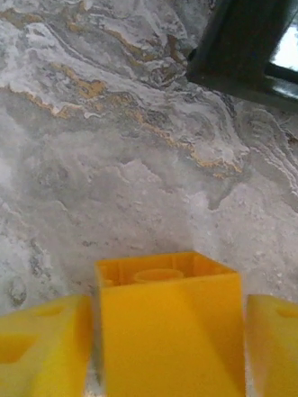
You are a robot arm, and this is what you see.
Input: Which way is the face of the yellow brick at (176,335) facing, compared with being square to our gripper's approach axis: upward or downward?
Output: up
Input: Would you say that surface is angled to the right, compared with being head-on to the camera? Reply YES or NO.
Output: YES
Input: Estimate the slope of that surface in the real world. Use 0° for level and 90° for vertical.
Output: 4°
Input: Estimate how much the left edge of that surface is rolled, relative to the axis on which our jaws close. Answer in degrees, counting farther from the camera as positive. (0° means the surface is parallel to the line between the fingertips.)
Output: -12
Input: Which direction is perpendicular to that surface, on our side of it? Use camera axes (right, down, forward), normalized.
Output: [0.15, -0.02, -0.99]
